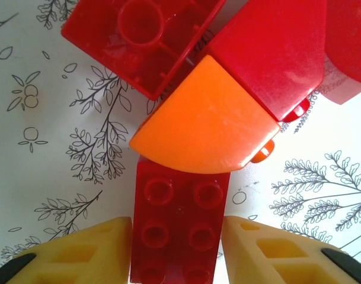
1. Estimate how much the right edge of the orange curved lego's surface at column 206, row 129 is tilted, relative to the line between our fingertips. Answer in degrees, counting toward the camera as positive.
-2
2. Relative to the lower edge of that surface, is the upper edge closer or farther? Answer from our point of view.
closer
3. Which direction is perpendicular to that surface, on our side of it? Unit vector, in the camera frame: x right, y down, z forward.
[0.06, 0.22, -0.97]
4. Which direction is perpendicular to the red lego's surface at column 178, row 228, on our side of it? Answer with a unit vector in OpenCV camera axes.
[0.04, 0.26, -0.97]
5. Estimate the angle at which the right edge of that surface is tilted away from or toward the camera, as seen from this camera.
2° away
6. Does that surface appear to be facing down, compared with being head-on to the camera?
yes
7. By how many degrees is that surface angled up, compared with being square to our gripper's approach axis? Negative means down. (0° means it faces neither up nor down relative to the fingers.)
11
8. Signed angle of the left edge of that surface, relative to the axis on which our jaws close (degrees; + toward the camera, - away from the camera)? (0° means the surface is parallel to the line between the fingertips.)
1
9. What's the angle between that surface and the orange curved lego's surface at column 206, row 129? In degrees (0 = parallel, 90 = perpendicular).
2°
